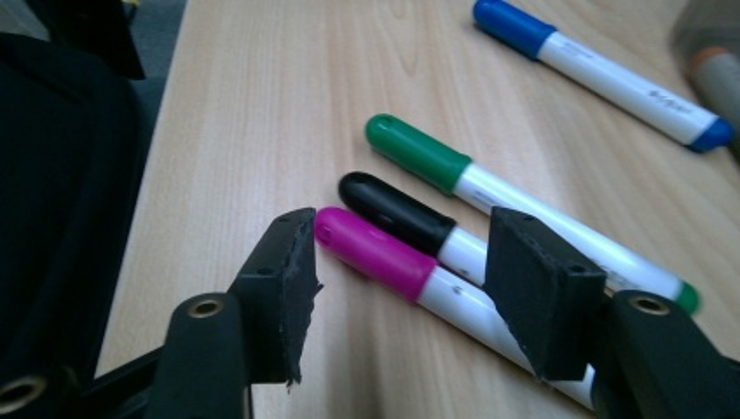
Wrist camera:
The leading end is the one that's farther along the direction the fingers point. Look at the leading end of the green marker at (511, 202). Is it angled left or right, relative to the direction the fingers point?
left
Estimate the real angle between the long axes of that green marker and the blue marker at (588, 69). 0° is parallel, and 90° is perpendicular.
11°
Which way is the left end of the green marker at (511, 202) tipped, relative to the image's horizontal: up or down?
up
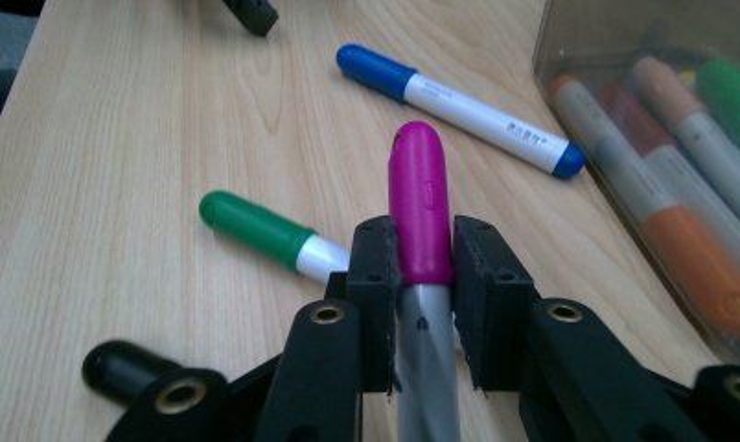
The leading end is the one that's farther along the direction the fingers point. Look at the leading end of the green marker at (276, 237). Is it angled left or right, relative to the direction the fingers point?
left
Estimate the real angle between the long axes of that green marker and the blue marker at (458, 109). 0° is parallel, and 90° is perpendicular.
9°
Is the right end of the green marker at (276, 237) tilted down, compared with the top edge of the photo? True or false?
true
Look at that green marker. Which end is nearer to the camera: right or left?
right
